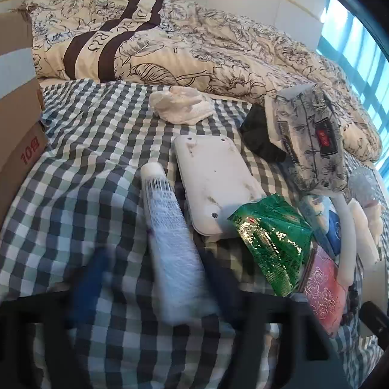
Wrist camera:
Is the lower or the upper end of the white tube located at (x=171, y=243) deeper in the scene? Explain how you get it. Ends: upper (x=149, y=162); lower (x=191, y=323)
Axis, lower to upper (right, down, forward): [-0.32, -0.73, 0.60]
Result: the upper end
